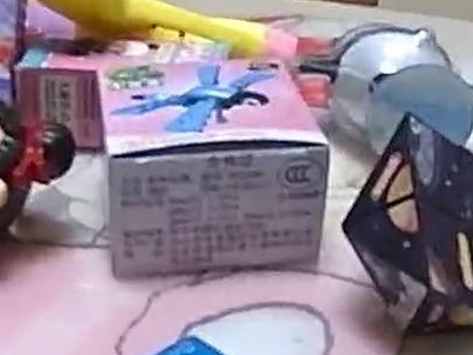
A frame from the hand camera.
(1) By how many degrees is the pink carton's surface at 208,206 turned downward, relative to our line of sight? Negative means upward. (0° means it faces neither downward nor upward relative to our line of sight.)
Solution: 32
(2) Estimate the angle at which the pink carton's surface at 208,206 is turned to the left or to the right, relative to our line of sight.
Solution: 10° to the right.
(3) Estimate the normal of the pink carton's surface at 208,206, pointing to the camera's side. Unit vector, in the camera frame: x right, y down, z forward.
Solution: (0.17, 0.50, -0.85)
